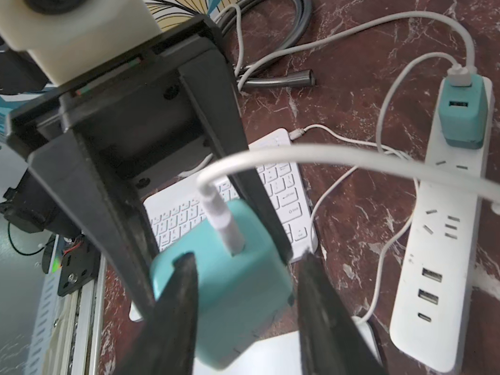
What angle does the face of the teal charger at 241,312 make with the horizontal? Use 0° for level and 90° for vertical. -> 82°
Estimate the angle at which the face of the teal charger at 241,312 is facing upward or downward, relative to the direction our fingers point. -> up by 5°
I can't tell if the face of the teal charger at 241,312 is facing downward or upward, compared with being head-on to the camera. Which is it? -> down
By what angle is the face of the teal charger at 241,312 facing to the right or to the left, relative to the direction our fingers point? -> right by 22°
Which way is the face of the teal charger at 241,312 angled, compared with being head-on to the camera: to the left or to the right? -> right
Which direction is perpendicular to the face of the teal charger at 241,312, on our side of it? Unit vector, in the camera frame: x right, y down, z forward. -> [0.37, 0.57, -0.73]
